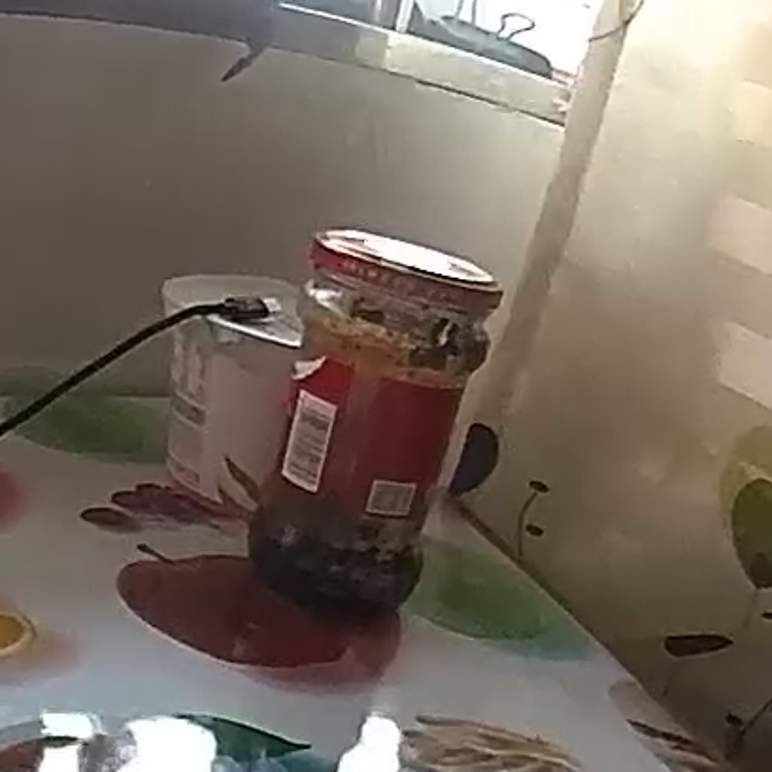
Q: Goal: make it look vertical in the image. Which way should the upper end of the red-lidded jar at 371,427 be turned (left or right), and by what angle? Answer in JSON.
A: {"turn": "left", "degrees": 14}
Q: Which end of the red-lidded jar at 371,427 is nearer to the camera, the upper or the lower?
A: upper
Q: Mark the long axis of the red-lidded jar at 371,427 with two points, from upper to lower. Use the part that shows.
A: 414,243 and 324,613
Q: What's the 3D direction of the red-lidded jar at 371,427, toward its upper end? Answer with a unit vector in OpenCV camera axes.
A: x=0.24, y=-0.94, z=-0.24
